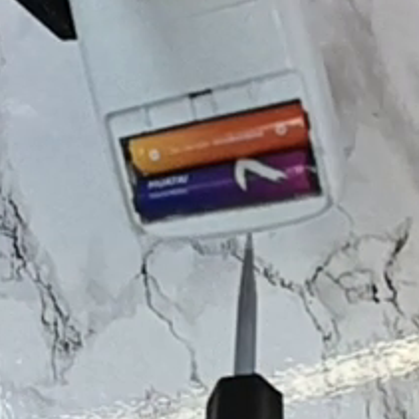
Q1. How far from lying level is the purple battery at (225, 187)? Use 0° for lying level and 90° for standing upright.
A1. 19 degrees

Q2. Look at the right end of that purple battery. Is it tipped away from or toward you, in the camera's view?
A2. toward me

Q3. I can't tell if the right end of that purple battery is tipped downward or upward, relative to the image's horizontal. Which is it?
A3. upward

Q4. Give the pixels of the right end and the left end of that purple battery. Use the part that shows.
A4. (316, 172) and (135, 202)

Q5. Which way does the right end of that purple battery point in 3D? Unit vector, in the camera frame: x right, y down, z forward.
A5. [0.93, -0.14, -0.35]

